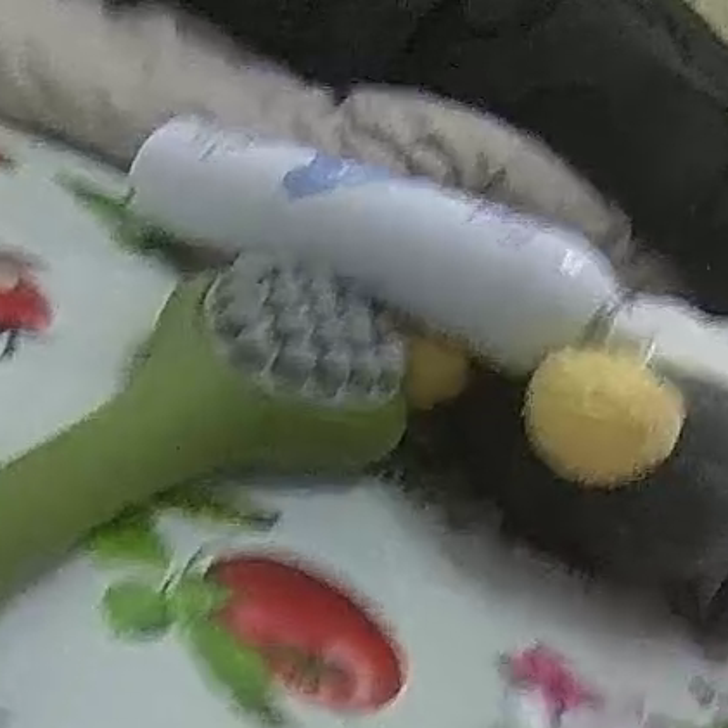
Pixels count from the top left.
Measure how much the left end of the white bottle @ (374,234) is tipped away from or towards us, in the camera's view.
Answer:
29° away.
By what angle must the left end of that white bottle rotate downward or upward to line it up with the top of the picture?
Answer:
Turn it 21° down.
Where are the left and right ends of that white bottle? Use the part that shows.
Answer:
(137,151) and (604,335)
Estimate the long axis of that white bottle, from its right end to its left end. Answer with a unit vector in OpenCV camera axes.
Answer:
x=-0.81, y=-0.39, z=0.44
